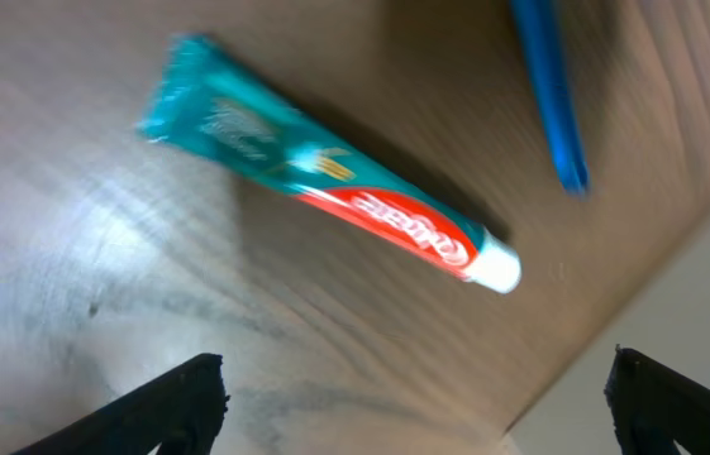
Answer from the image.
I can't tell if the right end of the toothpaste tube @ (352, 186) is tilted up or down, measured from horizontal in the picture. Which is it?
down
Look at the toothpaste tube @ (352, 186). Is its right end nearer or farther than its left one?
farther
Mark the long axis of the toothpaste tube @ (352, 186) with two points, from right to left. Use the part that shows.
(520, 277) and (155, 80)
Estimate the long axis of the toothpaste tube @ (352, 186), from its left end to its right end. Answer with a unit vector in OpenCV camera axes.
x=0.86, y=0.44, z=0.25
